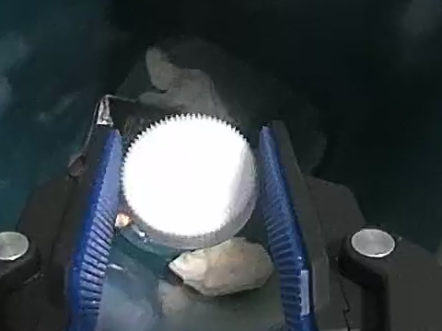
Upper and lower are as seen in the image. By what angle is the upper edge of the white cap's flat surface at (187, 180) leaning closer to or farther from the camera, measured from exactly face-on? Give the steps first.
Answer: Normal (right, down, forward): [0.05, -0.30, -0.95]
Result: 16° farther
